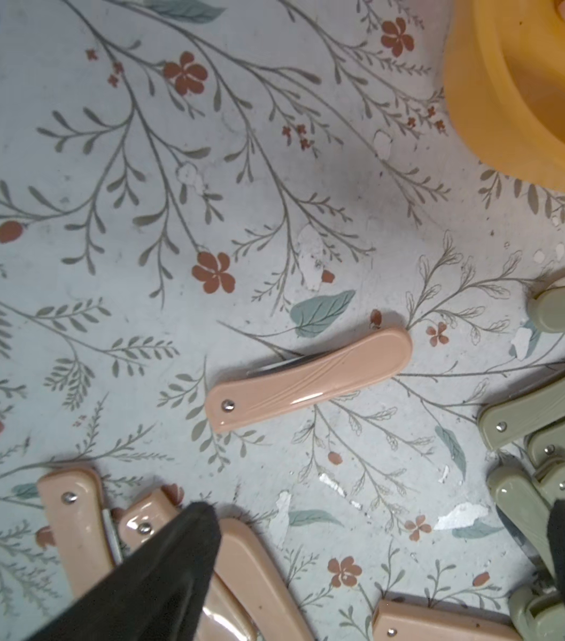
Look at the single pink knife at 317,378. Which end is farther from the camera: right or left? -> the left end
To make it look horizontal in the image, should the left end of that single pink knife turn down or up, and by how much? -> turn it up by 20°
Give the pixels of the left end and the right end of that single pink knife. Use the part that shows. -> 207,419 and 412,343
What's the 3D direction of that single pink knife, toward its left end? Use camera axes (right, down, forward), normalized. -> x=-0.92, y=0.32, z=0.20
